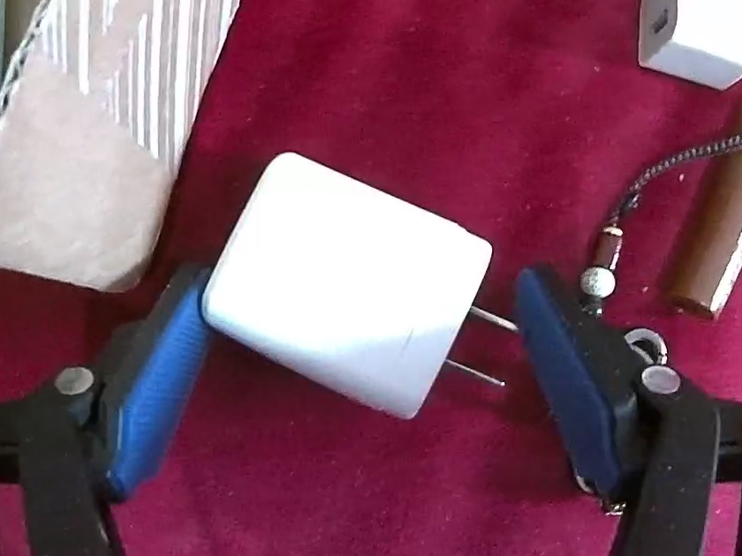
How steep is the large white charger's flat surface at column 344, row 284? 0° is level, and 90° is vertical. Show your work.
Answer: Normal (right, down, forward): x=0.01, y=-0.08, z=-1.00
Up: x=-0.03, y=-0.04, z=-1.00
Result: 3°
